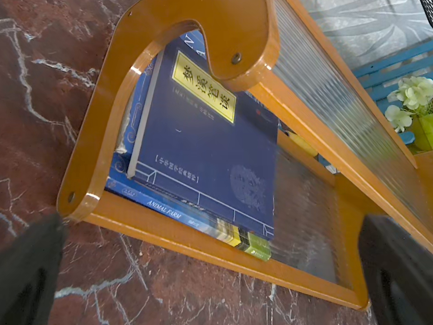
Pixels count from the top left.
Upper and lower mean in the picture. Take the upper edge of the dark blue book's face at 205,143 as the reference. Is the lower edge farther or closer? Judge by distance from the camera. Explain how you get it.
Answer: Normal (right, down, forward): [0.76, -0.14, -0.63]
Result: Closer
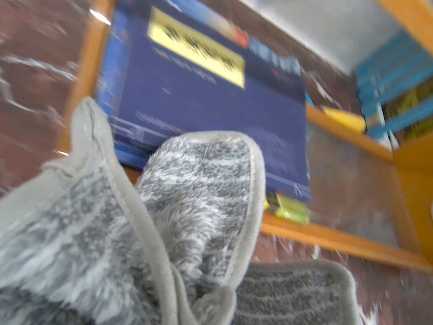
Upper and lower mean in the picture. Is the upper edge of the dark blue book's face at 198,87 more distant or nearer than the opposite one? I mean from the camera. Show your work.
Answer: Normal (right, down, forward): [0.56, -0.38, -0.74]
Result: More distant
